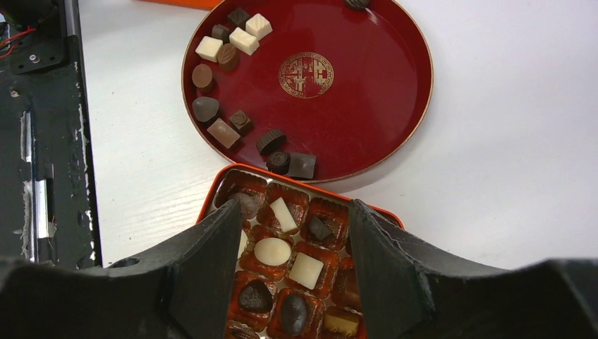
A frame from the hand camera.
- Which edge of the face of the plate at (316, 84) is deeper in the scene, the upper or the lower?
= the upper edge
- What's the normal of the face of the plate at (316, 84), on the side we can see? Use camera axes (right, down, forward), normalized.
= (-0.01, -0.33, -0.94)
